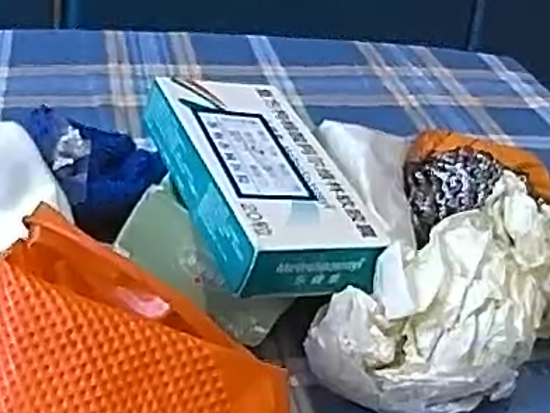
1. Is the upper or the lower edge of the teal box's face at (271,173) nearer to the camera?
lower
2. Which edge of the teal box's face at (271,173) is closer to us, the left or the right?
left
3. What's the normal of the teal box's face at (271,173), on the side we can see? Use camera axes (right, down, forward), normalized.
x=0.32, y=-0.77, z=-0.55
